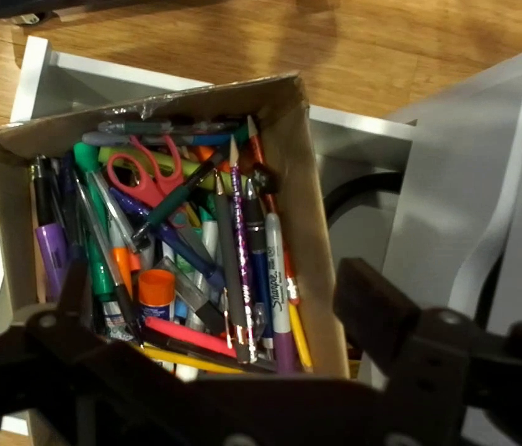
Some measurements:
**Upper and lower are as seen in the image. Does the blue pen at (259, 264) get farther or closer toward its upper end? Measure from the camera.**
closer

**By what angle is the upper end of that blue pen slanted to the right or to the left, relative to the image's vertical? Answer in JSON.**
{"direction": "left", "degrees": 7}

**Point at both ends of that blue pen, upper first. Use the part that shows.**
(248, 178) and (271, 353)

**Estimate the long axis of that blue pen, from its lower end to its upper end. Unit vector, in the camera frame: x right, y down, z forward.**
[-0.12, -0.98, -0.18]

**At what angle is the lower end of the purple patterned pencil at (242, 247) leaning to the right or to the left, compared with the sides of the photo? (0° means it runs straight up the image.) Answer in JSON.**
{"direction": "right", "degrees": 5}

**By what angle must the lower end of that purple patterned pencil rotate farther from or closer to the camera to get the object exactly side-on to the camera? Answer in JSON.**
{"turn": "closer", "degrees": 3}

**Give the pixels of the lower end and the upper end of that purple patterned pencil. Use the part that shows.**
(253, 362) and (231, 137)

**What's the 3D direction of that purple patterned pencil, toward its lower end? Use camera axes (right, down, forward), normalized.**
[0.09, 1.00, 0.00]

